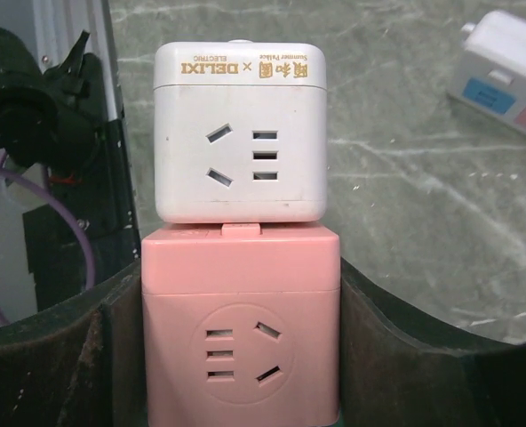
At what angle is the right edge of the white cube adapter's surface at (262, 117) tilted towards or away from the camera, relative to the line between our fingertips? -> away from the camera by 3°
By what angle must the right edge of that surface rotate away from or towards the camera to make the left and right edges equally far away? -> turn it towards the camera by 3°
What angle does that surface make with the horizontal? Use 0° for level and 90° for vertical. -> 21°
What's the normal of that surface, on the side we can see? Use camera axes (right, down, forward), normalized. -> [0.06, 0.03, -1.00]
